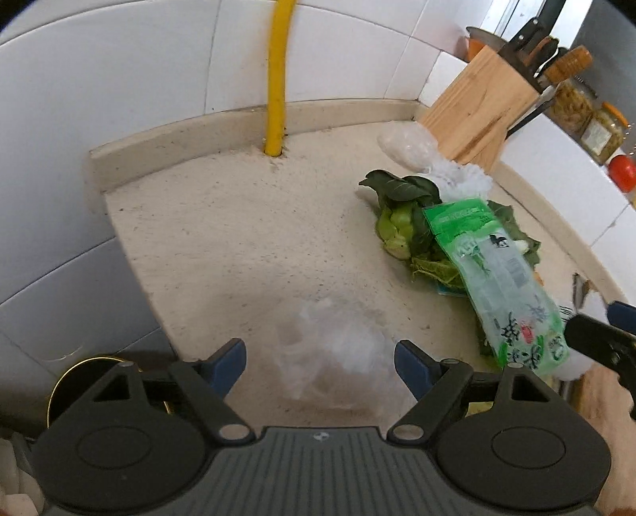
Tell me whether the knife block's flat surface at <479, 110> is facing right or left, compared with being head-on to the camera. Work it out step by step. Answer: Normal (right, down, forward): x=-0.66, y=0.44, z=-0.61
Result: left
